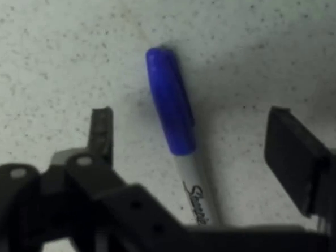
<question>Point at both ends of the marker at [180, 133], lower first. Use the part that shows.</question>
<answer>[207, 227] and [155, 47]</answer>
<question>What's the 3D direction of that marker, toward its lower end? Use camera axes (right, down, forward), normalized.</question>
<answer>[0.24, 0.81, 0.53]</answer>
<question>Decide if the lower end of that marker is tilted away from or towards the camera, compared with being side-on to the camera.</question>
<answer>Away.</answer>
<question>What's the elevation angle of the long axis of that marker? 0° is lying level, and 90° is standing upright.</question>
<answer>2 degrees.</answer>
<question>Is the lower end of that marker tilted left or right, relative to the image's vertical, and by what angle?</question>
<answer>Right by 16 degrees.</answer>
